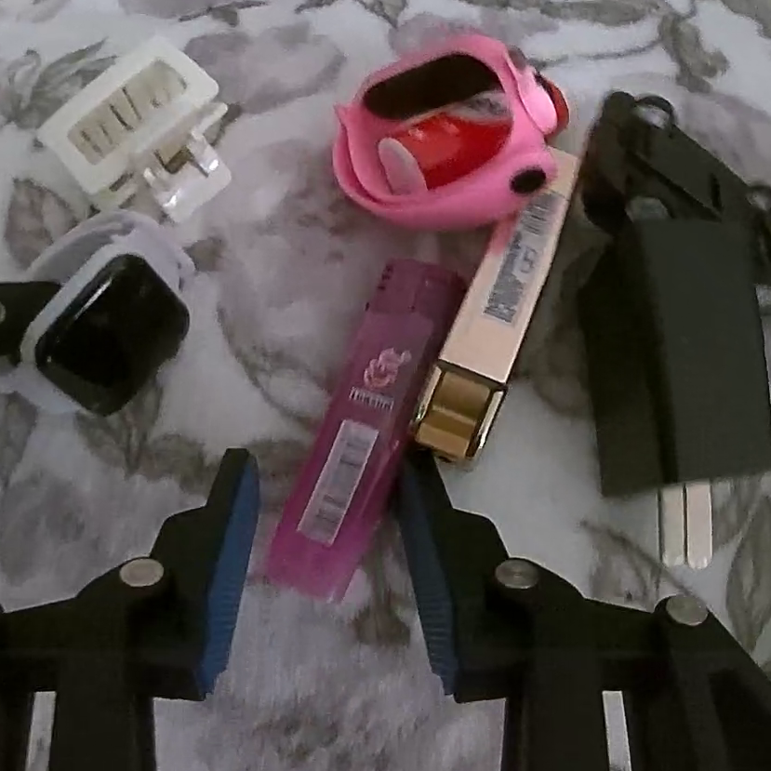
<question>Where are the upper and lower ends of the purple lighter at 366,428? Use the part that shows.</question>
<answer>428,262 and 298,591</answer>
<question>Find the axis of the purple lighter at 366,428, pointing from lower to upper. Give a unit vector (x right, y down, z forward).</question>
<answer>x=0.35, y=-0.91, z=0.22</answer>
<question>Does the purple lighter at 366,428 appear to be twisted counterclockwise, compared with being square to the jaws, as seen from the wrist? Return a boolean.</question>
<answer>False</answer>
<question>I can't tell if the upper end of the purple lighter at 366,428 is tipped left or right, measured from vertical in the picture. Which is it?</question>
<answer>Right.</answer>
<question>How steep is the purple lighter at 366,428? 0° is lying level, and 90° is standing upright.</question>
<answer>1 degree.</answer>
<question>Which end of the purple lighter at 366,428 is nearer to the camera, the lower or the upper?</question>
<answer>The lower end.</answer>
